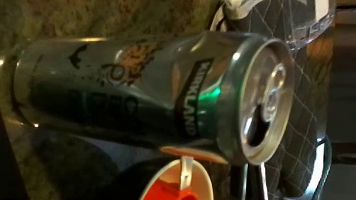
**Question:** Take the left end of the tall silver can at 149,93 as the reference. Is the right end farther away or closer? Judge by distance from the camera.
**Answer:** Closer

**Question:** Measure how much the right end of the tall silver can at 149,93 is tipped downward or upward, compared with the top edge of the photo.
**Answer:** Down by 7°

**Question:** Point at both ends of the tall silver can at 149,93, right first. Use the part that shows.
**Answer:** 291,109 and 12,77

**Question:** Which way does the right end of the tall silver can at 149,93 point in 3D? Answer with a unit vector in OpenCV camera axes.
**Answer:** [0.84, 0.11, -0.53]

